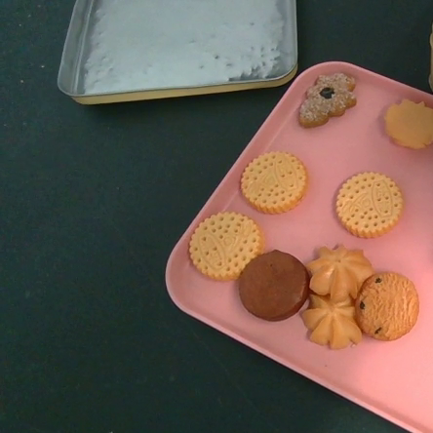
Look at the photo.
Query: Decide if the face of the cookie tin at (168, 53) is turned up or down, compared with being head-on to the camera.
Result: up
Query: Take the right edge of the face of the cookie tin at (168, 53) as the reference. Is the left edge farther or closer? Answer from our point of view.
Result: farther
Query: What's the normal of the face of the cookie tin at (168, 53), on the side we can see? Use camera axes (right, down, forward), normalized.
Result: [-0.39, -0.42, -0.82]
